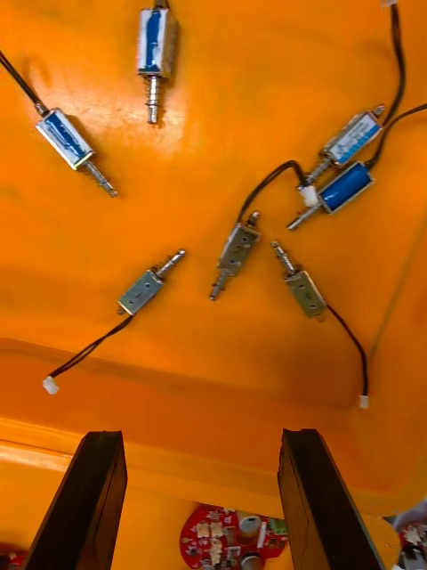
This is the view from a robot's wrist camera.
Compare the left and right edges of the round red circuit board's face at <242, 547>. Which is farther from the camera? right
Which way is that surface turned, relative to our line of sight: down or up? down
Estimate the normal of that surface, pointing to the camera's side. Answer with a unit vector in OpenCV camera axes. x=0.17, y=0.31, z=-0.94
